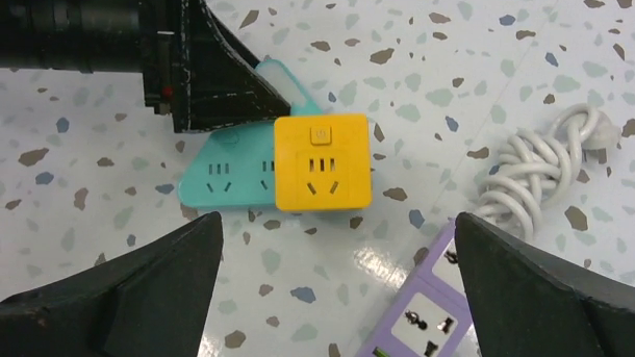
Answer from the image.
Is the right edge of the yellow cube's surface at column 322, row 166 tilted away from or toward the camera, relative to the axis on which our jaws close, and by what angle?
toward by 2 degrees
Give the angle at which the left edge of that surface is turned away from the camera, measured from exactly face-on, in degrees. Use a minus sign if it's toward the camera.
4
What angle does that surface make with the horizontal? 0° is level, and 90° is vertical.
13 degrees
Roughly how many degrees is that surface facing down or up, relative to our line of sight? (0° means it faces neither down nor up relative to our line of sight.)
up by 7 degrees
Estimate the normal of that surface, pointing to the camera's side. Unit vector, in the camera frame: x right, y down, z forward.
[-0.09, -0.09, -0.99]
